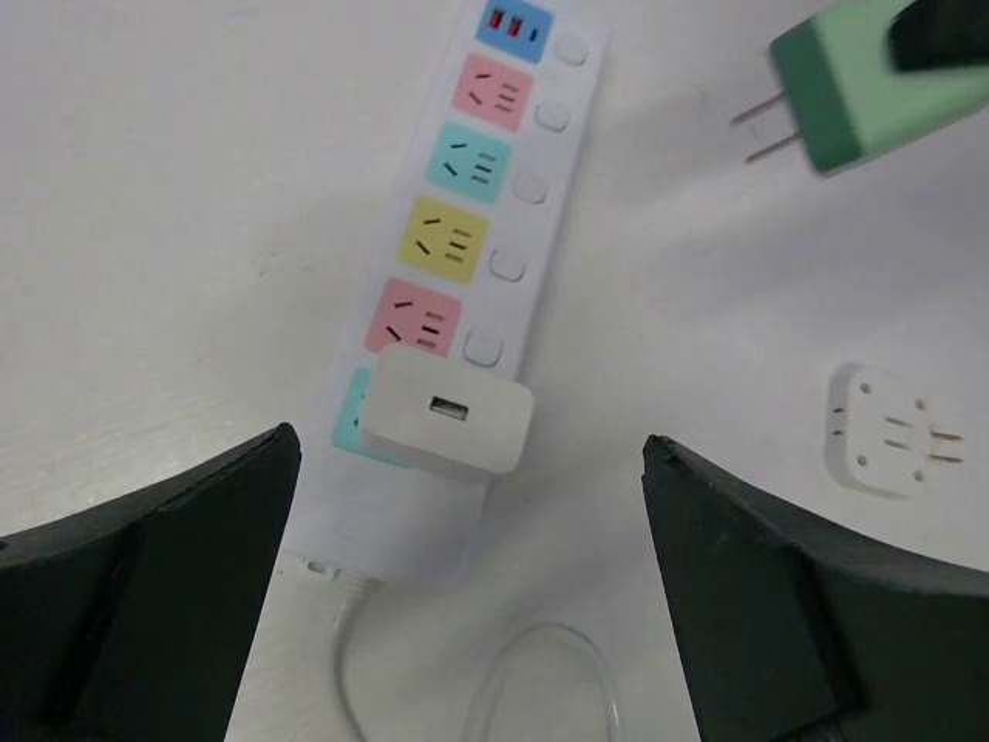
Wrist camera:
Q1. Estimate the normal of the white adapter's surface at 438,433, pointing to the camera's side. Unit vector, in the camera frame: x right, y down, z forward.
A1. (0.23, -0.24, -0.94)

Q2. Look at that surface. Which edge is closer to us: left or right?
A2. left

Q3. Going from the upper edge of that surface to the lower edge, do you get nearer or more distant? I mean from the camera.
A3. nearer

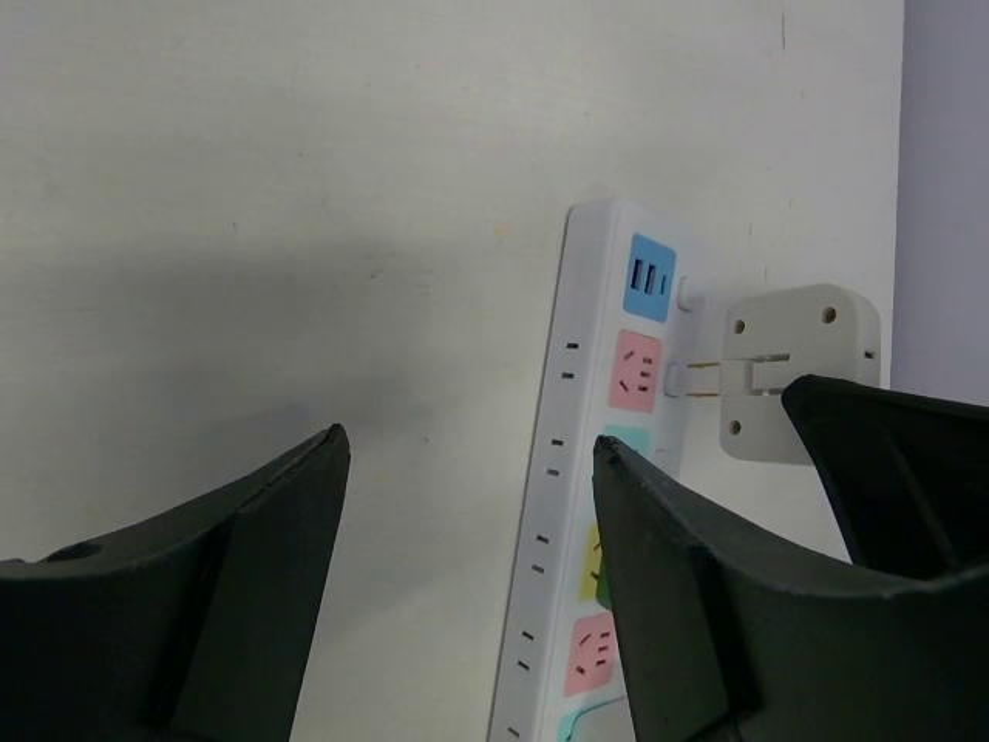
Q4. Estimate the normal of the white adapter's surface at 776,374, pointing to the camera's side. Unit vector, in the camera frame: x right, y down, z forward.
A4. (-0.84, -0.16, -0.52)

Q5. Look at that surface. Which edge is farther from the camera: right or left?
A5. left

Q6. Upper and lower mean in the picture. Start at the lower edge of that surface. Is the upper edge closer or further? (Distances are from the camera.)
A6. further

